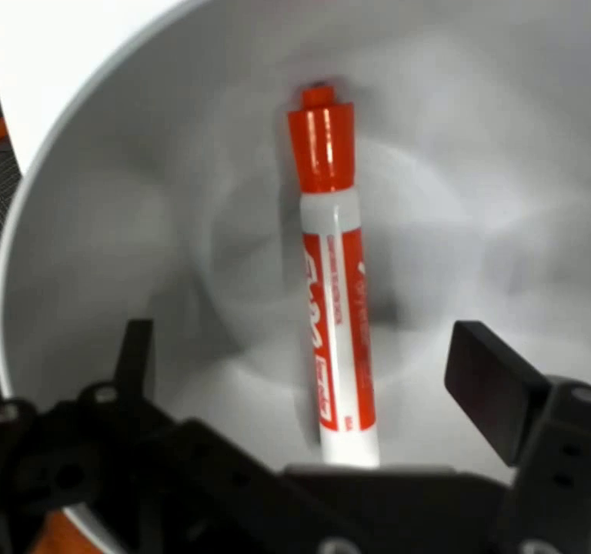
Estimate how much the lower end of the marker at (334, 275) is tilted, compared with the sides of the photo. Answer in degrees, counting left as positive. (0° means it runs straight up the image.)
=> -5
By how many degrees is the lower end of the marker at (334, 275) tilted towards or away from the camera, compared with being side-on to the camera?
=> away by 26 degrees
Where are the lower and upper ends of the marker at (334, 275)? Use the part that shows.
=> (352, 467) and (317, 86)
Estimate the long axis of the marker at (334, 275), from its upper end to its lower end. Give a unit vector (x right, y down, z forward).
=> [0.11, 0.91, 0.40]
